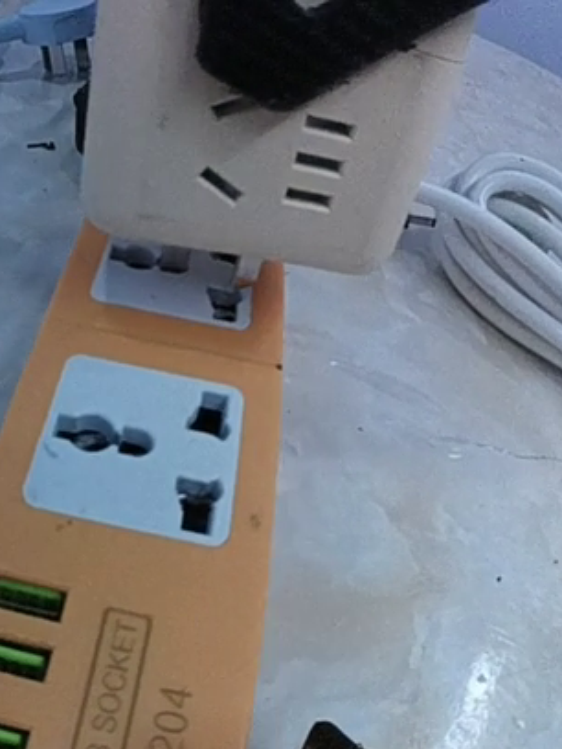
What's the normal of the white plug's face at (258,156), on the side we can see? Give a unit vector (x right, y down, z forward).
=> [0.13, 0.69, -0.72]
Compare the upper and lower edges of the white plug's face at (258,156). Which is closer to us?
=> upper
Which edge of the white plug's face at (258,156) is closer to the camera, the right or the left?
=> left
